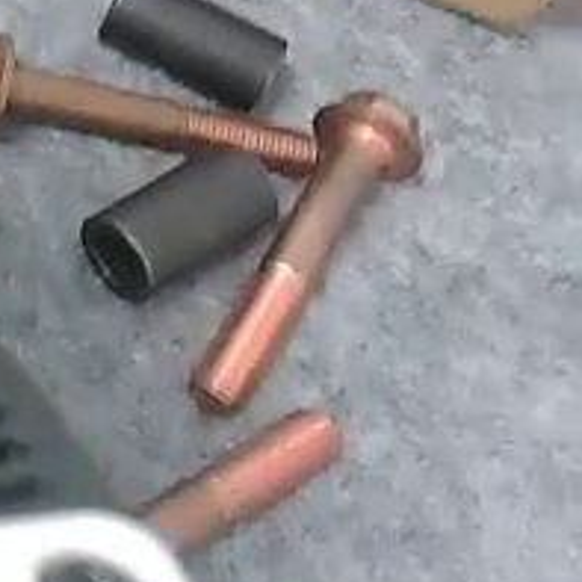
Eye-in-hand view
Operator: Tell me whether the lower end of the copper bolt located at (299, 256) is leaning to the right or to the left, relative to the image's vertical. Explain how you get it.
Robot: Ends: lower (206, 411); upper (393, 101)
Result: to the left
